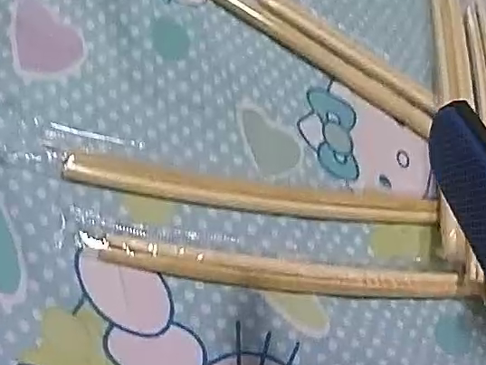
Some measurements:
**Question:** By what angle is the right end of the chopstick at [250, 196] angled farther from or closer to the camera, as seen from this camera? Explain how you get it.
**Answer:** Ends: right [439, 211]; left [62, 163]
Axis, left to right (right, down, forward): x=0.91, y=0.14, z=0.38
Result: farther from the camera by 26 degrees

